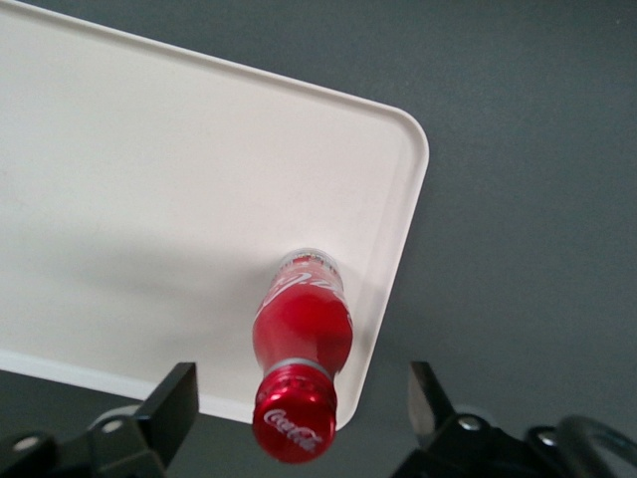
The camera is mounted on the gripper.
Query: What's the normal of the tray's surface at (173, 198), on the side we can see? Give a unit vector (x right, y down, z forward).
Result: [0.04, 0.15, -0.99]
